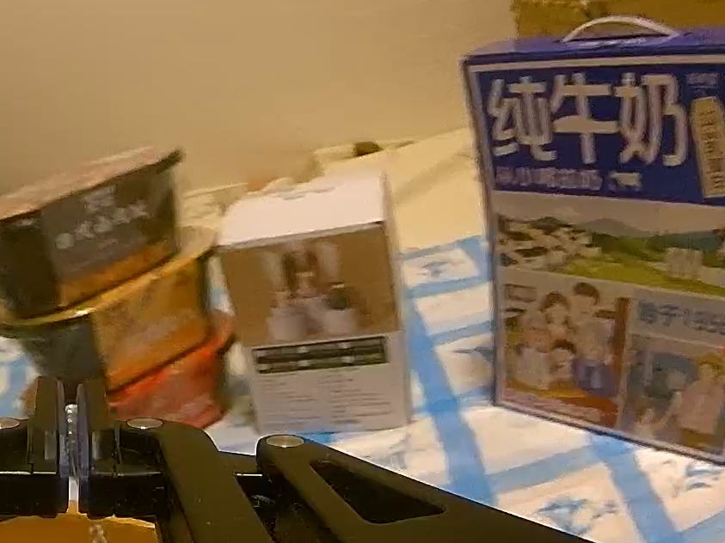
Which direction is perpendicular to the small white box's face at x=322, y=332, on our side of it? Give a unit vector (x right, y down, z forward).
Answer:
x=-0.05, y=0.41, z=-0.91
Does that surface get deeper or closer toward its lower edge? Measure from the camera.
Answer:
Deeper.
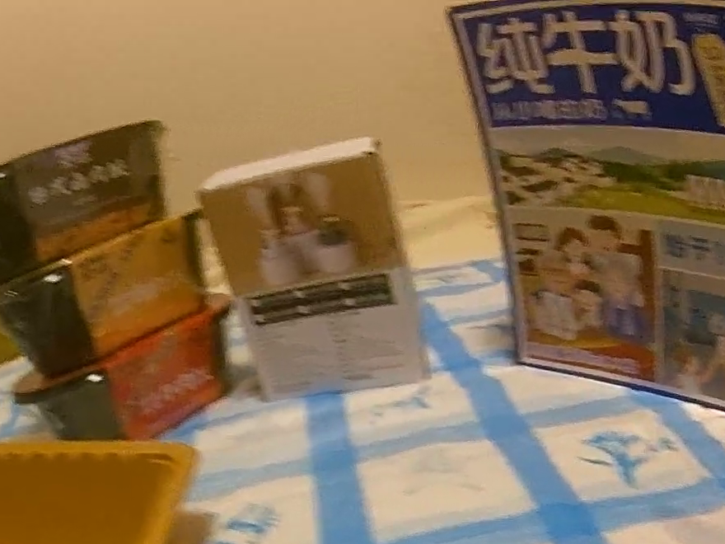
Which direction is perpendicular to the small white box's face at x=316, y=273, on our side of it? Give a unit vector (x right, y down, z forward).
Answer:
x=-0.08, y=0.24, z=-0.97
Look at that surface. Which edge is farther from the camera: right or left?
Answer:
Left.
